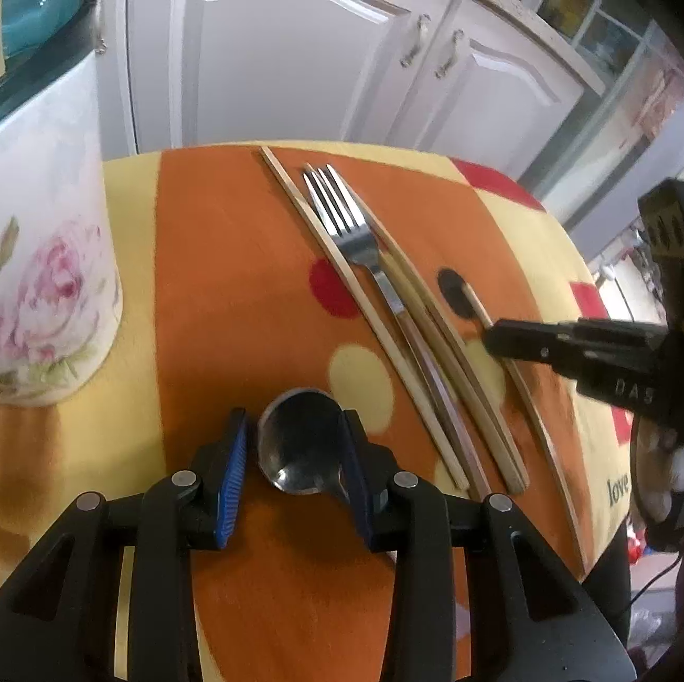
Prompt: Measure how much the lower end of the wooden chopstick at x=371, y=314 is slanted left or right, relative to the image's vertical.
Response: 31° right

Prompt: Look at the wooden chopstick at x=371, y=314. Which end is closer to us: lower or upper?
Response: lower

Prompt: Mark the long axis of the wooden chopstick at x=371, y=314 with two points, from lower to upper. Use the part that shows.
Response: x=464, y=492 and x=259, y=147

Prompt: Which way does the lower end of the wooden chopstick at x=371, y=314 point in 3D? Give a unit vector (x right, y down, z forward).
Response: (0.47, 0.86, -0.21)

